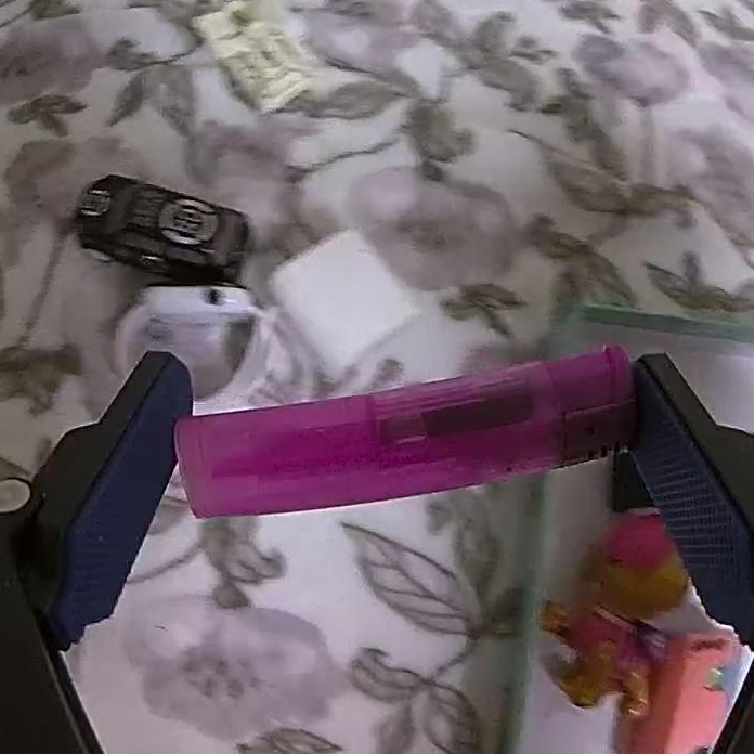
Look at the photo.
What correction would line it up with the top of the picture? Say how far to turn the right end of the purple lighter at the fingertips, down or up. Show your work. Ends: right [638, 391]; left [179, 476]
Result: Turn it 11° down.
